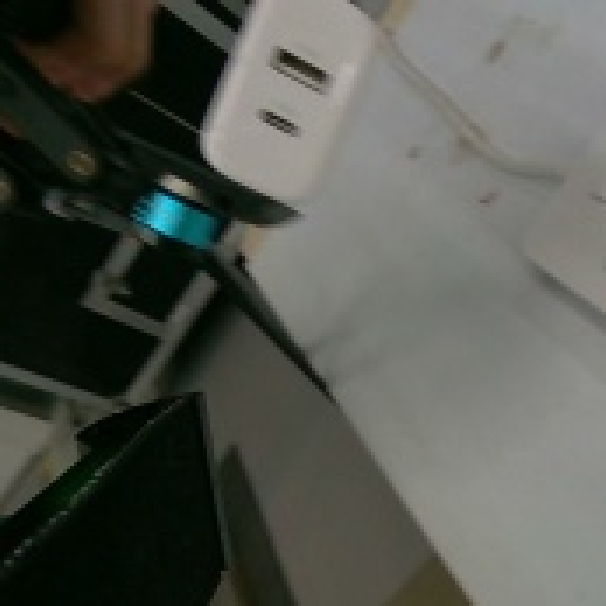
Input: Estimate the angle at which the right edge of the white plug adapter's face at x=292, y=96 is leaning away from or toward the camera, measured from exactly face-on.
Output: toward the camera by 2 deg
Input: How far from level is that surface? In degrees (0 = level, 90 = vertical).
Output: 66 deg
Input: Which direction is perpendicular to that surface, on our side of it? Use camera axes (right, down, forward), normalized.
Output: [-0.03, 0.14, -0.99]
